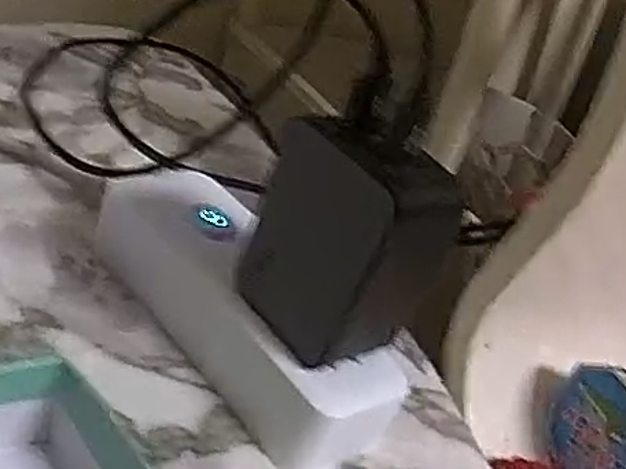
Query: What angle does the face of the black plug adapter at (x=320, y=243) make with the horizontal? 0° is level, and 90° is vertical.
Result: 89 degrees
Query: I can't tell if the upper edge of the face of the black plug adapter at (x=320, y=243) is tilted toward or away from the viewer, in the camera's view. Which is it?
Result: toward
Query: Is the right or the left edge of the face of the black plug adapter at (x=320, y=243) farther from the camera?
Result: left
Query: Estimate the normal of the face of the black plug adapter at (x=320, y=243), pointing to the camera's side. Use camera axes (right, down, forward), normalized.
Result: [-0.64, 0.15, -0.75]
